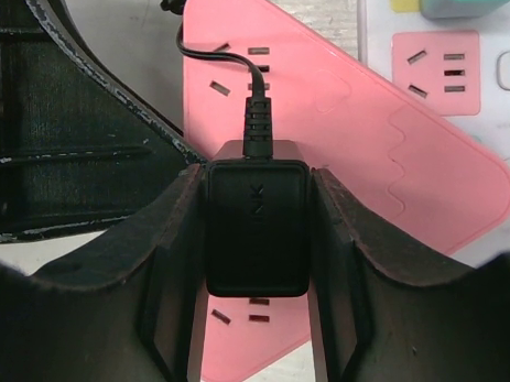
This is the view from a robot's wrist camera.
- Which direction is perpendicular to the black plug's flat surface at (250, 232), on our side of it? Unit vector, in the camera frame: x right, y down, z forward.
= (-0.02, 0.13, -0.99)
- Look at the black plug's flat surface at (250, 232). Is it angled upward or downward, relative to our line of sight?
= Down
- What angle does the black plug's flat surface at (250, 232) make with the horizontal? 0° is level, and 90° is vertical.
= 9°
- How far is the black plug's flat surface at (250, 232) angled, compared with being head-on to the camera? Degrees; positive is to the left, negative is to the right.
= 2
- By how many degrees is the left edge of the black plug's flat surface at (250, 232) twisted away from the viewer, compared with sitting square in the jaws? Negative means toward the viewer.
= 0
